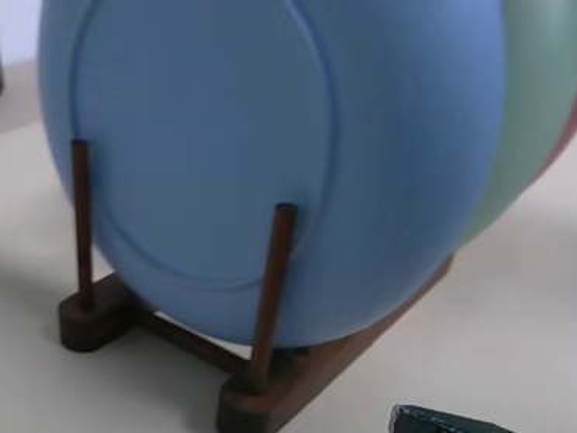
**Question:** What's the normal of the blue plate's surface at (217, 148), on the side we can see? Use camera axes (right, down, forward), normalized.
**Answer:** [-0.51, 0.30, -0.81]

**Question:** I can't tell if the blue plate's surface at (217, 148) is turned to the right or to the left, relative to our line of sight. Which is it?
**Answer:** Left.

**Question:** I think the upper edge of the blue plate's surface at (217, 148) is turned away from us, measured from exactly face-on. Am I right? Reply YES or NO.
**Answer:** NO

